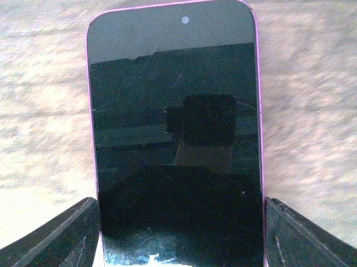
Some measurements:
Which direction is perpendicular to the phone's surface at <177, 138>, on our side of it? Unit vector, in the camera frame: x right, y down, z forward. [-0.07, 0.03, -1.00]
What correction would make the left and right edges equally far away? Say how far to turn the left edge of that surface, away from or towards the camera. Turn it towards the camera by 4 deg.
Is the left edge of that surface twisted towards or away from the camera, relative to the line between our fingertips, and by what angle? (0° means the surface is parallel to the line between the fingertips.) Away from the camera by 4 deg.
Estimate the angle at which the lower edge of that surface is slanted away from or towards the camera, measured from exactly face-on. Away from the camera by 3 deg.
